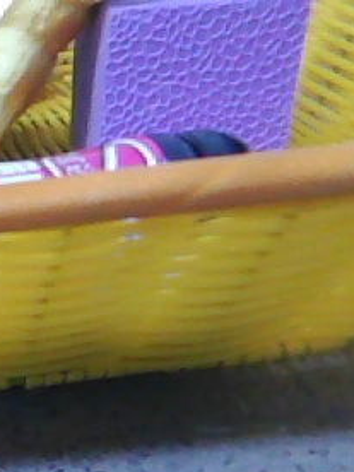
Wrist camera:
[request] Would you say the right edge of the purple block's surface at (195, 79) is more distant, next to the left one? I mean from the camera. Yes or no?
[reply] yes
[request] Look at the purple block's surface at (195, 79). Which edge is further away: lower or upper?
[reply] lower
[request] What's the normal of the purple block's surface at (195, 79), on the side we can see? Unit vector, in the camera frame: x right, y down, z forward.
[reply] x=0.24, y=0.45, z=-0.86
